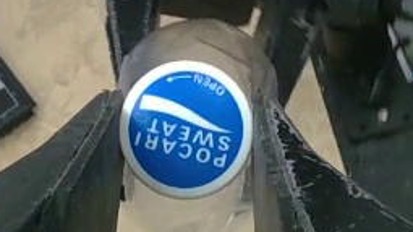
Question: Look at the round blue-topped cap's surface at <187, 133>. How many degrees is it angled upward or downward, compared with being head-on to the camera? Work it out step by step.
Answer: Normal (right, down, forward): [0.01, 0.09, -1.00]
Result: 7° downward

